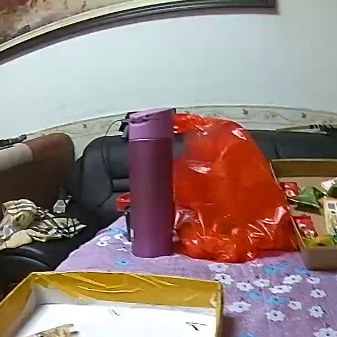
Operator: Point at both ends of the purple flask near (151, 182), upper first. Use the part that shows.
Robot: (149, 109) and (154, 256)
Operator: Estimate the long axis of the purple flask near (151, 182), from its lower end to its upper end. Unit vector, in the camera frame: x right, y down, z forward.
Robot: x=-0.02, y=-1.00, z=-0.04
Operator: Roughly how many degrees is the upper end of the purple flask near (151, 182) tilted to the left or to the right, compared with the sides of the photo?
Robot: 2° to the left.
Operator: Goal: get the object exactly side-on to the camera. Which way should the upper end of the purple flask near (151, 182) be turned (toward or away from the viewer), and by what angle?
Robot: Turn it 5° away from the viewer.
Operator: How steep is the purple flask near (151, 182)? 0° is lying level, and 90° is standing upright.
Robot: 83°.
